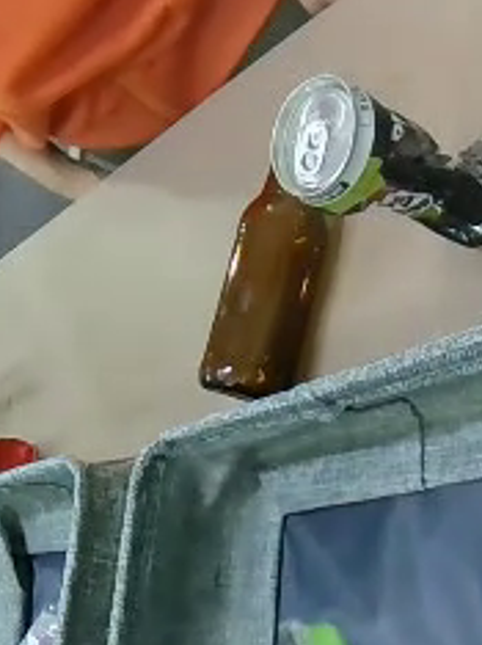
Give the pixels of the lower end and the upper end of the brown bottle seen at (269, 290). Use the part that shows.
(241, 398) and (295, 182)
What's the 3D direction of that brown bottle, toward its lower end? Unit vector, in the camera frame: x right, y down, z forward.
[-0.26, 0.96, -0.14]
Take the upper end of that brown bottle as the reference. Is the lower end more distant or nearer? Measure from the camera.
nearer
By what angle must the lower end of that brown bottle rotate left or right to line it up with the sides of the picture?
turn it 14° right
